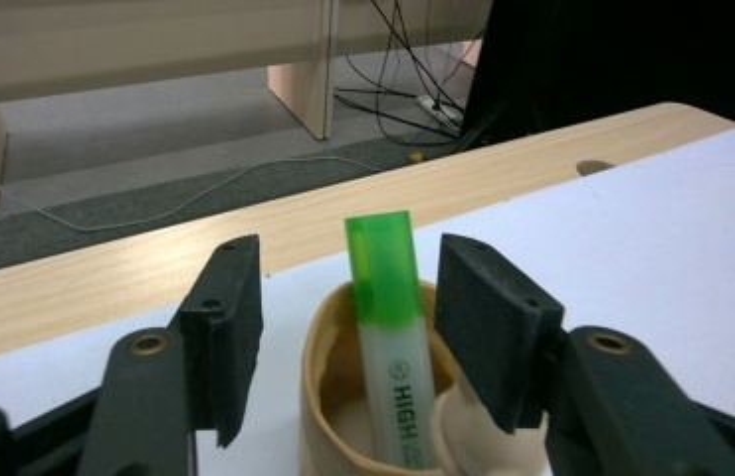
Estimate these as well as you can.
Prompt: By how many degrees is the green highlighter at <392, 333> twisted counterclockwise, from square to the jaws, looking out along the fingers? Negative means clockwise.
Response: 6

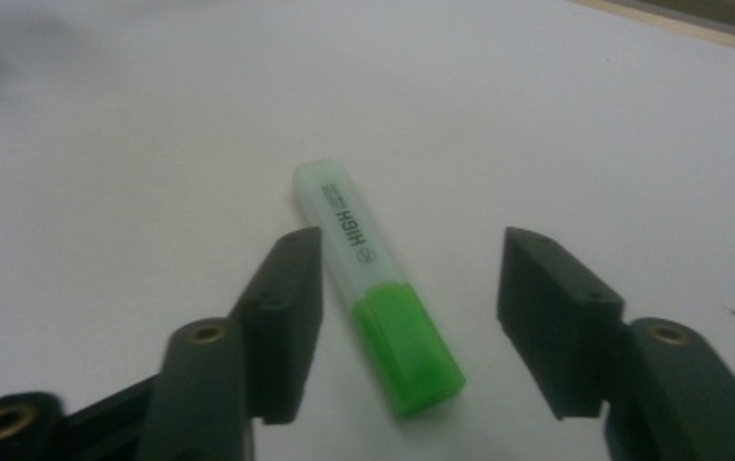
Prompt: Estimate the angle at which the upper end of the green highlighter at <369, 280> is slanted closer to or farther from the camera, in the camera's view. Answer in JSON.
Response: {"direction": "farther", "degrees": 38}

